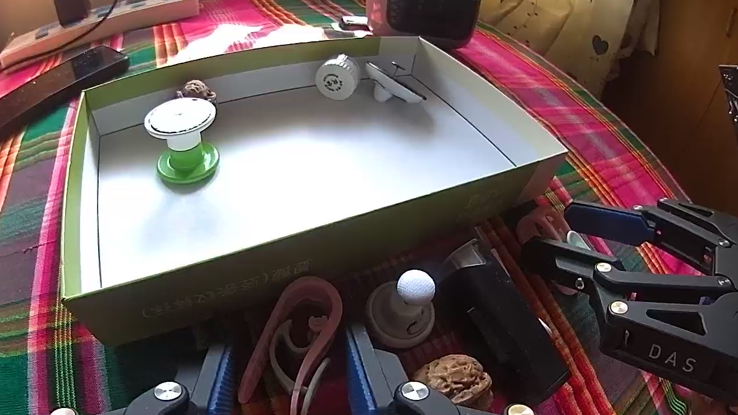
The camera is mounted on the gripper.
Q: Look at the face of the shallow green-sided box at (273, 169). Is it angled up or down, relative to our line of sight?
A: Up
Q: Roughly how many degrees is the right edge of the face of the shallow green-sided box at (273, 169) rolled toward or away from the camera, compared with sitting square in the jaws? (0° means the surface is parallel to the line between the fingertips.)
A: 1 degree away
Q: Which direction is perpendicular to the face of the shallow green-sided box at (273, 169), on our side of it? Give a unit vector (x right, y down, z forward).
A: x=0.20, y=-0.67, z=-0.72
